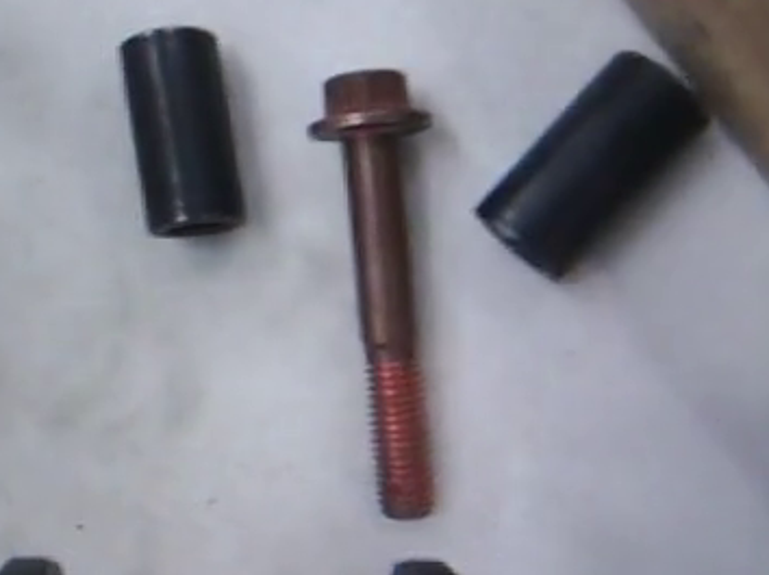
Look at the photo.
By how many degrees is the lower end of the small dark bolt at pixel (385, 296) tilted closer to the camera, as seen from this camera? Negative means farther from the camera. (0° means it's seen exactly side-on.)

-1

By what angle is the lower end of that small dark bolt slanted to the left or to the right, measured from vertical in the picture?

6° right

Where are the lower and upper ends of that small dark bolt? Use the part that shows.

(410, 518) and (360, 71)

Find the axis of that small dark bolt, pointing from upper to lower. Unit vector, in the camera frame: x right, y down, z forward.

(0.11, 0.99, 0.01)

